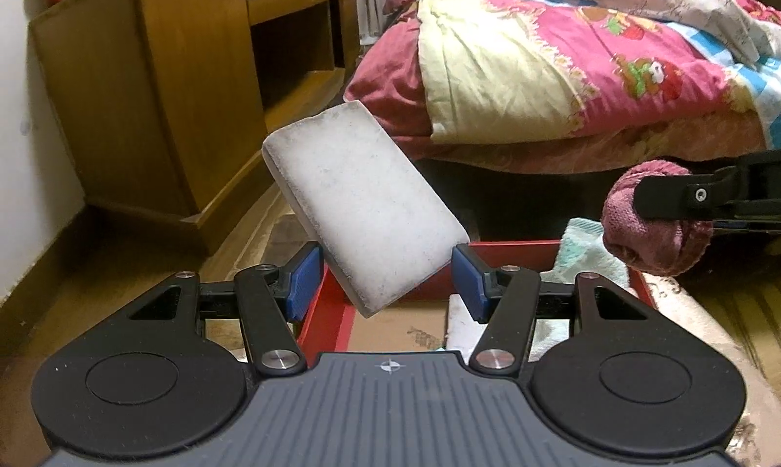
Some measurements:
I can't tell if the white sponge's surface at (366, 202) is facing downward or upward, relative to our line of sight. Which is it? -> upward
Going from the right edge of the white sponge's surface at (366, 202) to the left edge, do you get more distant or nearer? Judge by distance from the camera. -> nearer
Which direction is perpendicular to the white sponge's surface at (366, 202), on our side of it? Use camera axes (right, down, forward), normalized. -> x=0.23, y=-0.35, z=-0.91
